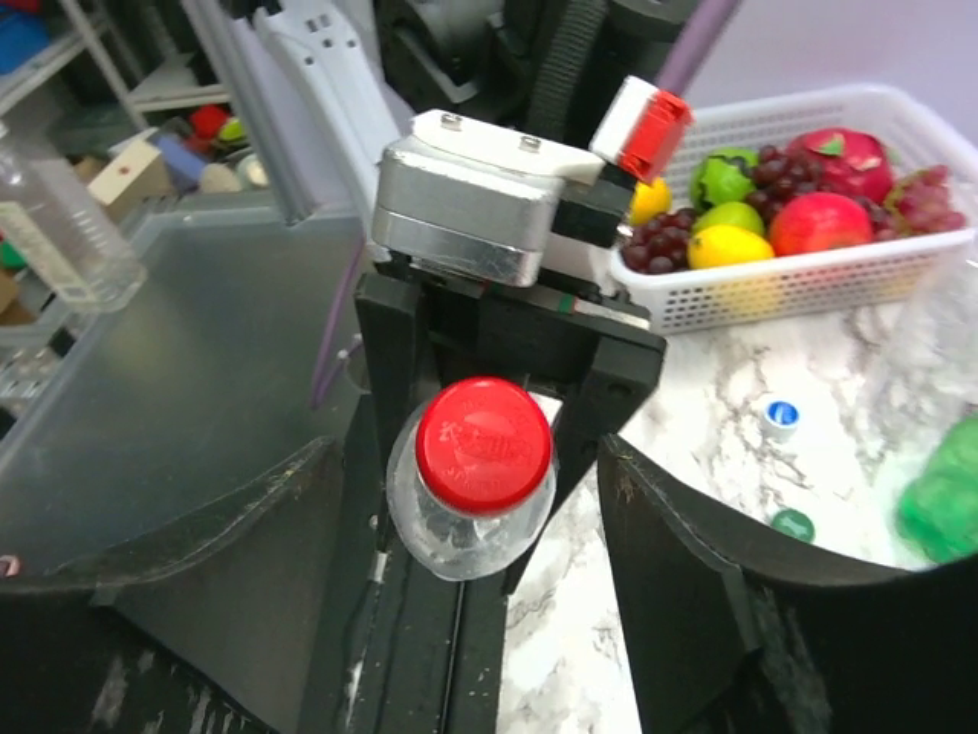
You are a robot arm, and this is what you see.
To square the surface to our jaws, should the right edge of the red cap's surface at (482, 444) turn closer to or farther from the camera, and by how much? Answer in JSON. {"turn": "closer", "degrees": 1}
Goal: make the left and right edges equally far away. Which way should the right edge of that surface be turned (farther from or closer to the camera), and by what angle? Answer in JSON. {"turn": "none", "degrees": 0}
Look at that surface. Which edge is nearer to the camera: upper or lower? the lower edge
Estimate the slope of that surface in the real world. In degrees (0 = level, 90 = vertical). 24 degrees
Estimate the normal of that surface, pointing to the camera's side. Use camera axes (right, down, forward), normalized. (0.01, -0.32, -0.95)
